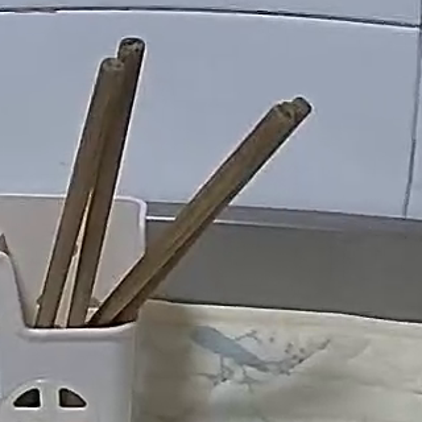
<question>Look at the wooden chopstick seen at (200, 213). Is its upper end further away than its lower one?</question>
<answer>no</answer>
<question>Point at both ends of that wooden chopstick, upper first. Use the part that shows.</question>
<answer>(301, 96) and (98, 329)</answer>
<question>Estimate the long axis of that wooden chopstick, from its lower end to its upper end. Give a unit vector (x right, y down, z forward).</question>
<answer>[0.55, -0.61, -0.57]</answer>
